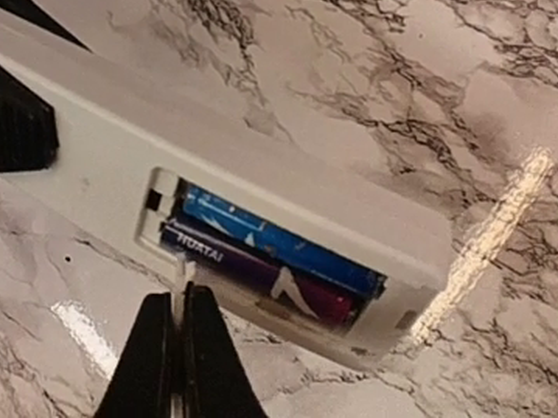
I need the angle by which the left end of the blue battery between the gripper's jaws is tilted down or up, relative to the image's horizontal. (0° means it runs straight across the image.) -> 26° up
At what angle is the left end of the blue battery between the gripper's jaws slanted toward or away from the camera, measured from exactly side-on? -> 3° toward
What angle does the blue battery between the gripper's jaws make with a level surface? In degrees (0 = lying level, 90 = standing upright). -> 16°
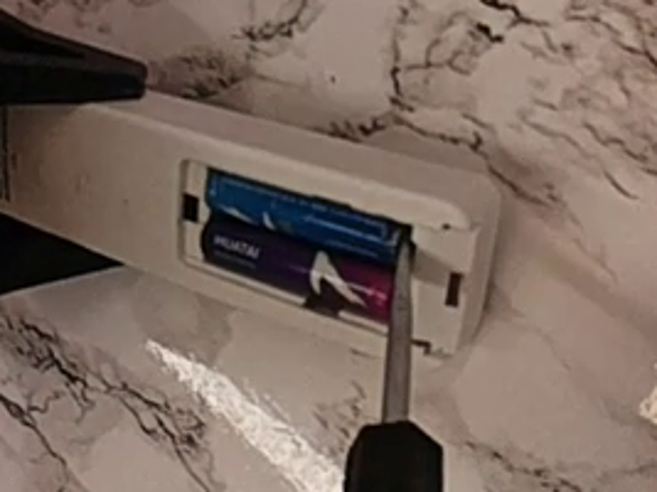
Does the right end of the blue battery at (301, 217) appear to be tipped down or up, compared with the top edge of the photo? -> down
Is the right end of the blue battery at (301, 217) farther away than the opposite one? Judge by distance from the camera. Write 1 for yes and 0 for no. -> 0
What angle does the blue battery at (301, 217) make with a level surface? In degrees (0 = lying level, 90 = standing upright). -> 5°
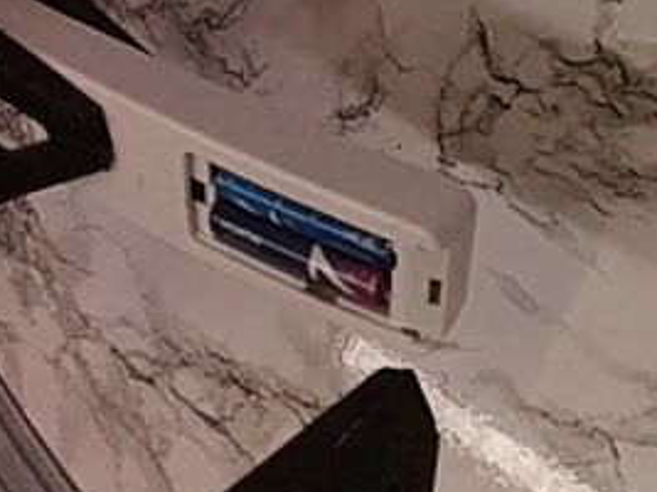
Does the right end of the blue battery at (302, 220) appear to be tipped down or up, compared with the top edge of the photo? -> down
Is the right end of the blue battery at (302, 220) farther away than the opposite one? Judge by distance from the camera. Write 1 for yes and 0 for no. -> 0
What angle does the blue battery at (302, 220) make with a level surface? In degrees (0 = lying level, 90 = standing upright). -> 20°
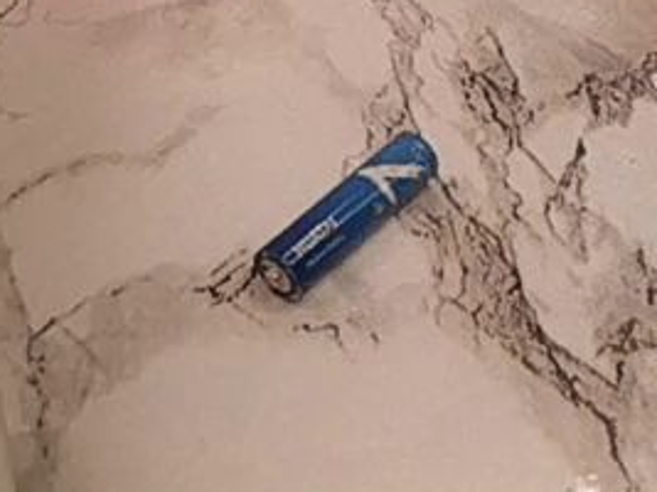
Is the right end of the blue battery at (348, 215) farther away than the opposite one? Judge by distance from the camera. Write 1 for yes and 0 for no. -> 1
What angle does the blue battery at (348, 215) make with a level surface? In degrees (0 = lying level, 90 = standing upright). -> 2°
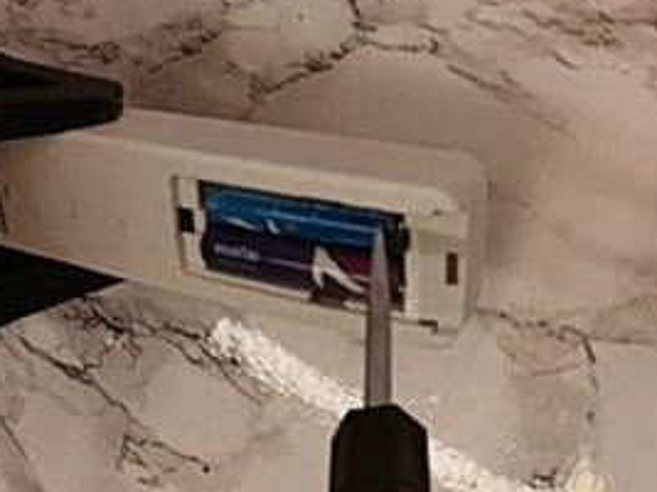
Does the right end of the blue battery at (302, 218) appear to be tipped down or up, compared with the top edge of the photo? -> down
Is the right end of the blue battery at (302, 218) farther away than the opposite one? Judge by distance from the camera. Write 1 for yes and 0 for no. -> 0
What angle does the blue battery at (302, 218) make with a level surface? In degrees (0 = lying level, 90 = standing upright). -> 6°
